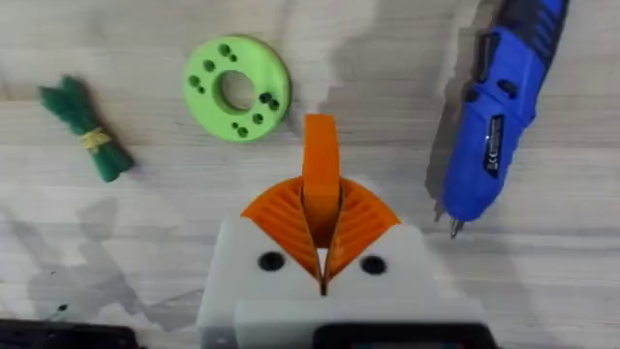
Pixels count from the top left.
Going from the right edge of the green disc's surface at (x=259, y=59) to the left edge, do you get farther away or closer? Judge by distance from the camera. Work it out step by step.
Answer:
Normal (right, down, forward): x=-0.11, y=0.42, z=-0.90
Result: Farther away
